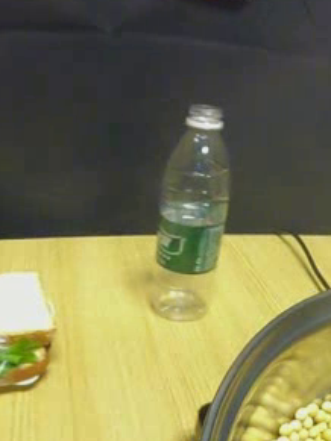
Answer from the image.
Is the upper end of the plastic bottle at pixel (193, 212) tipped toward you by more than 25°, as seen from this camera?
No.

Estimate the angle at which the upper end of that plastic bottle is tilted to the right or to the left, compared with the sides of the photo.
7° right.

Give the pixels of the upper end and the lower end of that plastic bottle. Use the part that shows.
(206, 105) and (178, 319)

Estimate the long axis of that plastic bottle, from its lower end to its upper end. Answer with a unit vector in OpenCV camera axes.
x=0.09, y=-0.97, z=-0.24

